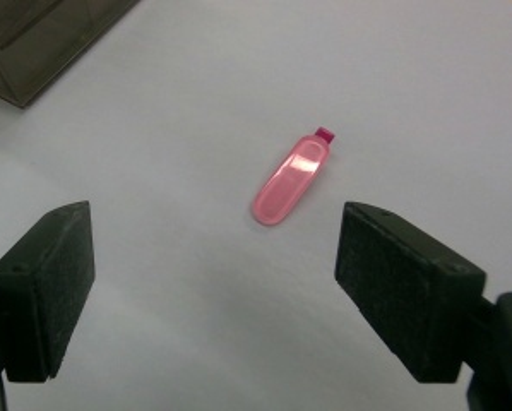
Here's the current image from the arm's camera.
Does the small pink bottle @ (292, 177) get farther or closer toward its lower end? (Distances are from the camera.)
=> Closer.
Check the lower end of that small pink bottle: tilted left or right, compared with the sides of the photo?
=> Left.
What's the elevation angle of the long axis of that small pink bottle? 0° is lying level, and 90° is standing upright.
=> 9 degrees.
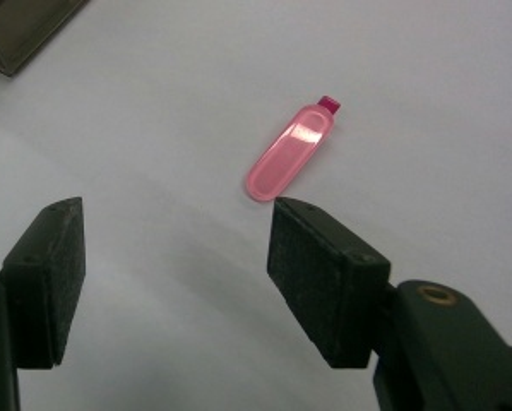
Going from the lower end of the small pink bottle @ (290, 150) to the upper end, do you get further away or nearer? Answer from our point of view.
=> Further away.
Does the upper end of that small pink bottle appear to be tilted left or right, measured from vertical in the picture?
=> Right.
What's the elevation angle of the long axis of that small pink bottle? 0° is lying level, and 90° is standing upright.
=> 10 degrees.
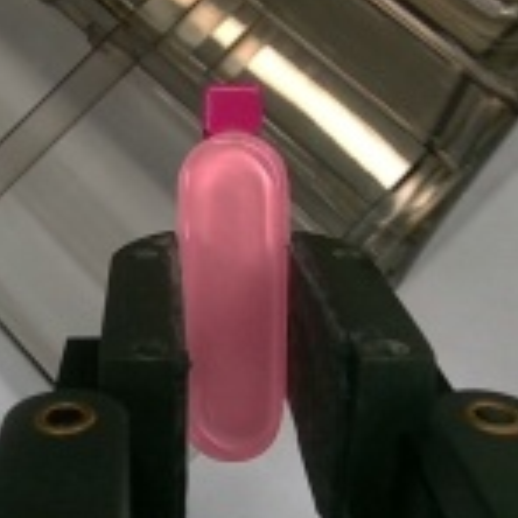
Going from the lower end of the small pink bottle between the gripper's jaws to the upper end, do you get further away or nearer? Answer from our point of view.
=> Nearer.
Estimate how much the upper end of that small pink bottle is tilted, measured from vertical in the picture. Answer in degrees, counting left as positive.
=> 0
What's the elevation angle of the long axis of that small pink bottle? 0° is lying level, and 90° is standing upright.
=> 25 degrees.
